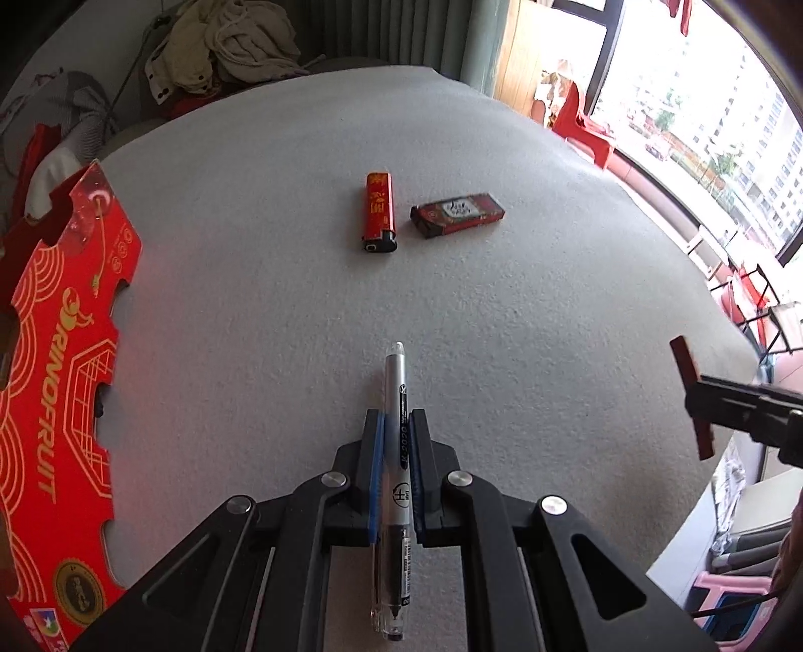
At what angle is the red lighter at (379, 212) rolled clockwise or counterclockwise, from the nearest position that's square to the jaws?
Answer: counterclockwise by 3 degrees
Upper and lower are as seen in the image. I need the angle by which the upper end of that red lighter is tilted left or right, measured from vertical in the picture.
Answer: left by 1 degree
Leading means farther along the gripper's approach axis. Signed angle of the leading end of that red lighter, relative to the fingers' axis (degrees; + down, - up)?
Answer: -50
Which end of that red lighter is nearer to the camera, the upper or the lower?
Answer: the lower end
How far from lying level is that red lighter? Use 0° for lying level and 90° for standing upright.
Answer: 3 degrees
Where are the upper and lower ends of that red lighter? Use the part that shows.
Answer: (378, 171) and (380, 253)
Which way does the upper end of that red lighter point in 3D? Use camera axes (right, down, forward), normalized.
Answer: [-0.06, -0.88, 0.47]
